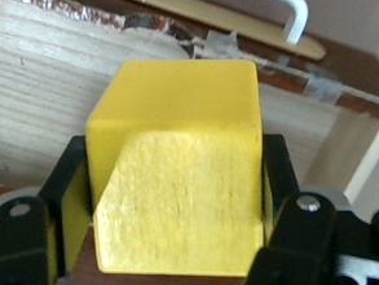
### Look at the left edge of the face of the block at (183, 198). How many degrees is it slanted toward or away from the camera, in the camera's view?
6 deg away from the camera

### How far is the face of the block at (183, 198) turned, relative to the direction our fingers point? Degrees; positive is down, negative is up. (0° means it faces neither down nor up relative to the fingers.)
2

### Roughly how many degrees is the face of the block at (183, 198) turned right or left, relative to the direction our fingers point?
3 deg left

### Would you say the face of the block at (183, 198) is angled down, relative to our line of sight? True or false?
true

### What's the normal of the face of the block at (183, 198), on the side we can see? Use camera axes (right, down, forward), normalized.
(-0.08, 0.46, -0.89)

